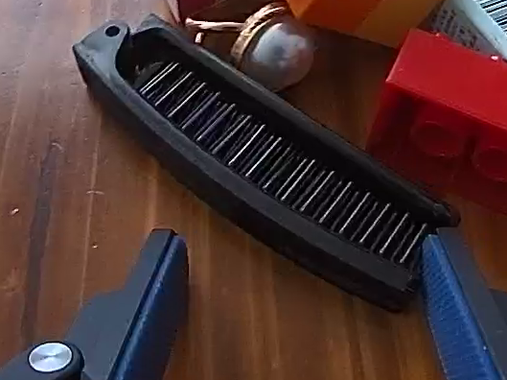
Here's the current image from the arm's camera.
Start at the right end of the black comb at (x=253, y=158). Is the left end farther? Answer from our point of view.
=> Yes
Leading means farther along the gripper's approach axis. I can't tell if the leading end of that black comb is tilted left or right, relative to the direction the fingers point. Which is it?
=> Left
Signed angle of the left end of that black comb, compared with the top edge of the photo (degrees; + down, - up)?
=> -36
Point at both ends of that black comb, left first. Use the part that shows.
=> (x=84, y=32) and (x=426, y=278)
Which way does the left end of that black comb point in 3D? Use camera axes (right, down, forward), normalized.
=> [-0.78, -0.58, 0.24]
